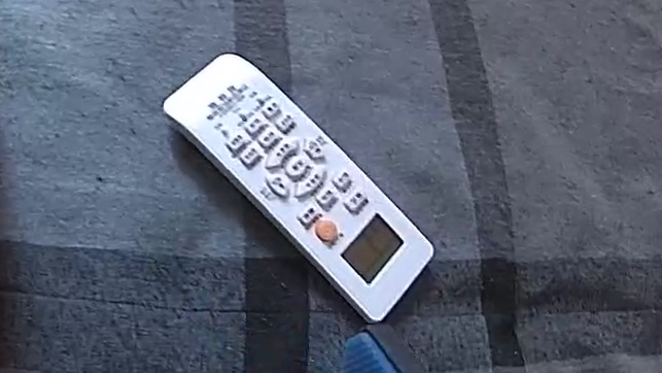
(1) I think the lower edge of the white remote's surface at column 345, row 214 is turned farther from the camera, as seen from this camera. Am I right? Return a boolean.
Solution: false
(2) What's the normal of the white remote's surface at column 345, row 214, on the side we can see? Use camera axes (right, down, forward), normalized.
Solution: [0.38, -0.33, -0.87]
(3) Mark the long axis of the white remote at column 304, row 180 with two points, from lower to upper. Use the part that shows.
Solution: column 410, row 293 and column 193, row 70
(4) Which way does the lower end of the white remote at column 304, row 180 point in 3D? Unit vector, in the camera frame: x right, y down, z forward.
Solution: [0.70, 0.71, 0.03]
